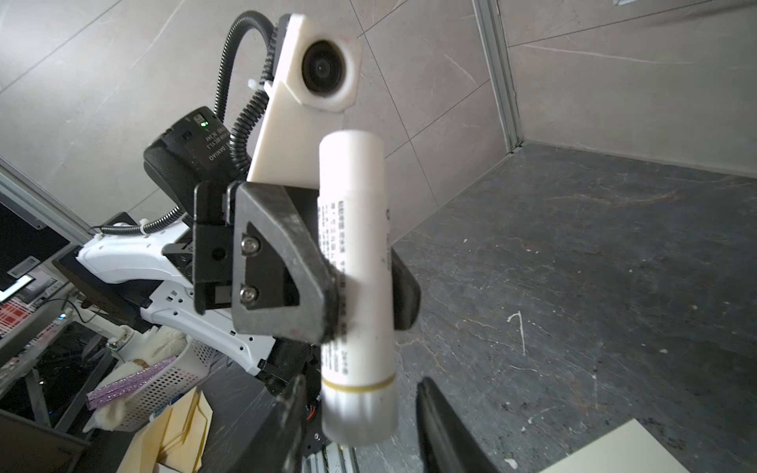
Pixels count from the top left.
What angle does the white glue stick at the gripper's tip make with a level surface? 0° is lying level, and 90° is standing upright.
44°
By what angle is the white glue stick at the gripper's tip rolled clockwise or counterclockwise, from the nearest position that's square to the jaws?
3° counterclockwise
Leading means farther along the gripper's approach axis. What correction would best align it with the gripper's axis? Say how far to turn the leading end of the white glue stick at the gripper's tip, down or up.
Turn it 60° down
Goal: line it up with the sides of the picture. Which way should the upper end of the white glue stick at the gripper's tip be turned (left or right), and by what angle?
Turn it 2° right
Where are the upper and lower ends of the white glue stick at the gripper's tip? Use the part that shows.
(352,130) and (365,445)
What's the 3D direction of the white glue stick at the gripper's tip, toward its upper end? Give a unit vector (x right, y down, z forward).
x=-0.05, y=-1.00, z=0.06
